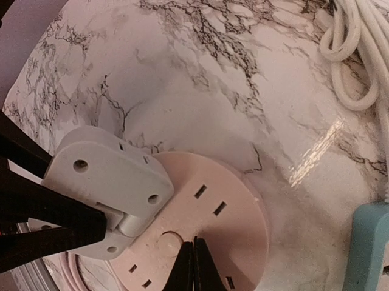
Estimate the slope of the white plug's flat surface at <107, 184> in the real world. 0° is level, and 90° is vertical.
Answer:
57 degrees
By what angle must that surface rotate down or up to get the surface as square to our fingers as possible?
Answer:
turn it up by 2 degrees
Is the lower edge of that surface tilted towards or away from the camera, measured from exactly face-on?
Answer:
away
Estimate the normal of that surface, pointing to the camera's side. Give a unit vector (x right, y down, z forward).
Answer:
x=0.40, y=0.44, z=-0.80
